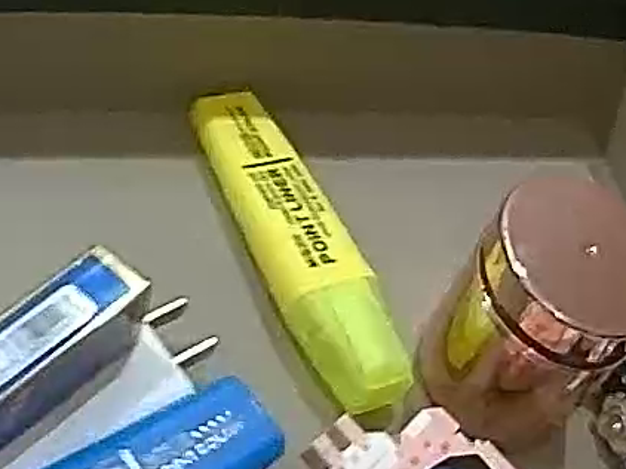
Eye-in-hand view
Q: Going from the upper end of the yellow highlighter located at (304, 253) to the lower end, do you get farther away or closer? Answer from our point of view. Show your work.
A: Ends: lower (389, 421); upper (212, 88)
Axis, upper to lower (right, down, forward): (0.42, 0.75, -0.51)
Result: Closer.
